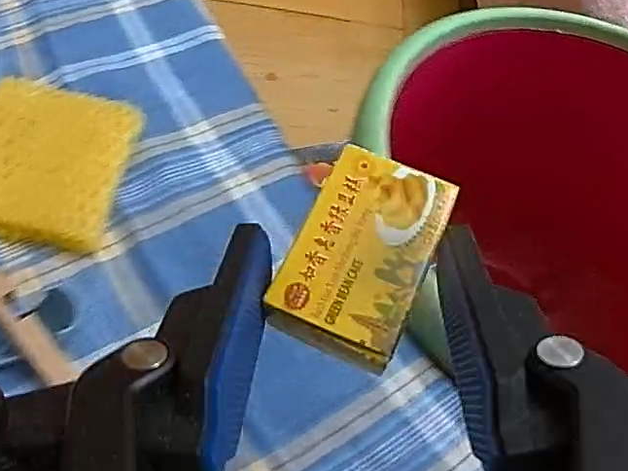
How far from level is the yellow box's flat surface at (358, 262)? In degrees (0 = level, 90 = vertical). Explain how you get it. Normal (right, down, forward): [-0.02, -0.43, -0.90]
Up: [0.15, -0.55, -0.82]
Result: 13 deg
